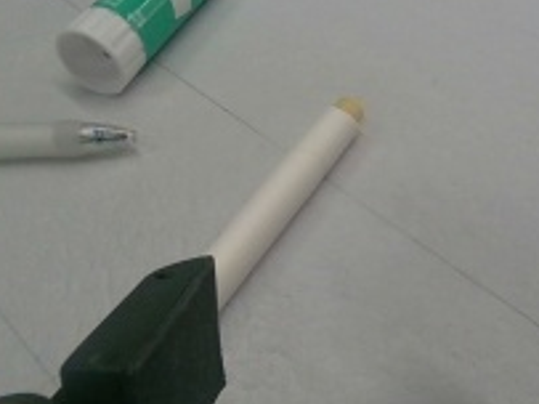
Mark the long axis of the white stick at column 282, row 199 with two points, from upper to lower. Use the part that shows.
column 359, row 101 and column 205, row 297
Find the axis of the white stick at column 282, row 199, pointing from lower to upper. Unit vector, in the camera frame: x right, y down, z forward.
[0.53, -0.67, 0.51]
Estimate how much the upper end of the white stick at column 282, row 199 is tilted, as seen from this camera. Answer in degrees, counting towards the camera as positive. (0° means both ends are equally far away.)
-33
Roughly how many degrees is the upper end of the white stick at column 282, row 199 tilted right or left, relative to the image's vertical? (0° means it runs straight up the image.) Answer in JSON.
{"direction": "right", "degrees": 38}
